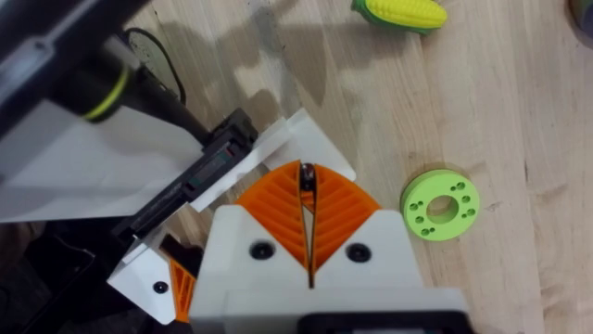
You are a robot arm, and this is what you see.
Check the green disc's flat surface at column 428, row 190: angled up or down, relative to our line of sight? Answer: Down.
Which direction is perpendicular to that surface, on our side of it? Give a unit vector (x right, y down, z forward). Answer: (0.01, 0.35, -0.94)
